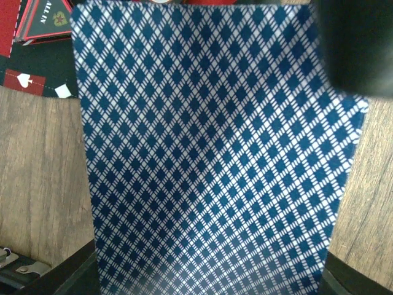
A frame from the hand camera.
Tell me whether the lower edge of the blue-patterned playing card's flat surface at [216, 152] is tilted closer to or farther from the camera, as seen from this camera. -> farther from the camera
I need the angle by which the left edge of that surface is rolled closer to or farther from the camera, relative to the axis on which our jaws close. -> 4 degrees farther from the camera
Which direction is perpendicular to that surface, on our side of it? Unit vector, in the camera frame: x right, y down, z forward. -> [-0.08, 0.31, -0.95]
